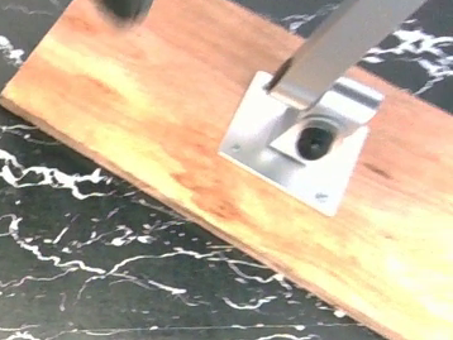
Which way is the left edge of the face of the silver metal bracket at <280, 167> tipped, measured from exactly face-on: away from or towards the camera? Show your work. Normal (right, down, forward): [0.48, -0.43, -0.76]
Result: towards
